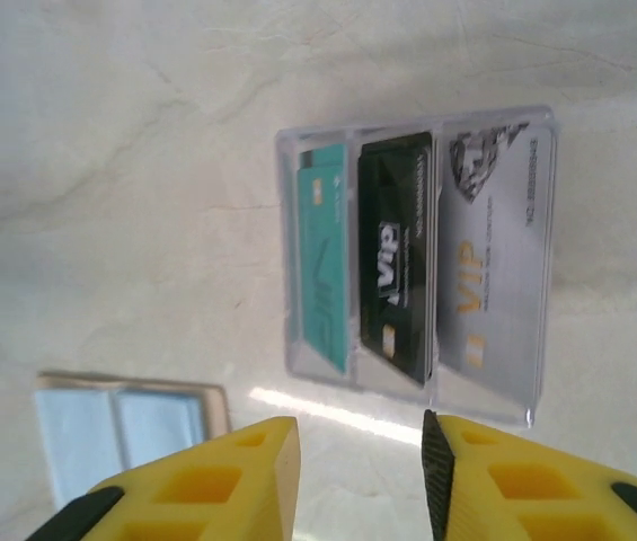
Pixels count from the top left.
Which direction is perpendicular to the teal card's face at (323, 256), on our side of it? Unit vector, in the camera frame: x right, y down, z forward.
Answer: (-0.92, 0.09, -0.39)
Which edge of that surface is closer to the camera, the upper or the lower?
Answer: upper
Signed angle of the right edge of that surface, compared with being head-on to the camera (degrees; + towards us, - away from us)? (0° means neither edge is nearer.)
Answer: 66
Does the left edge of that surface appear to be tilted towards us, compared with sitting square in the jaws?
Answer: no
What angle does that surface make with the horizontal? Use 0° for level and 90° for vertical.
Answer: 43°
